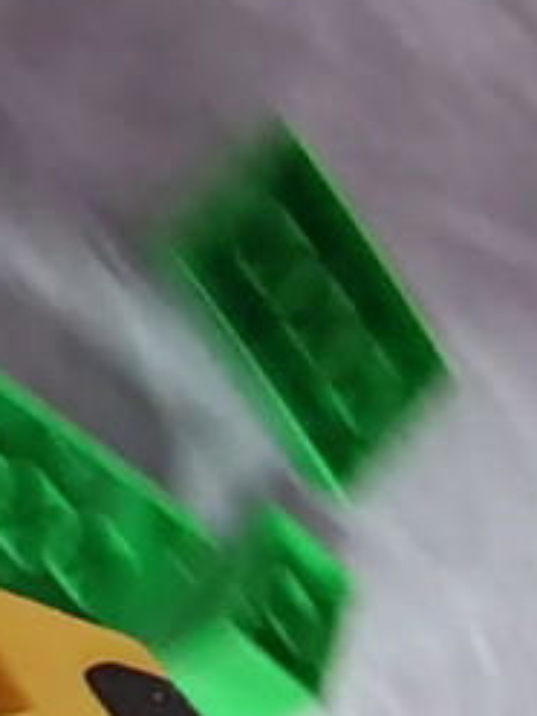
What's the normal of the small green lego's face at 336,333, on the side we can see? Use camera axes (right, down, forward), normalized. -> x=0.40, y=0.13, z=-0.91
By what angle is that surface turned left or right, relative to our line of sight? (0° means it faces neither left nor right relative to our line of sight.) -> 27° right.
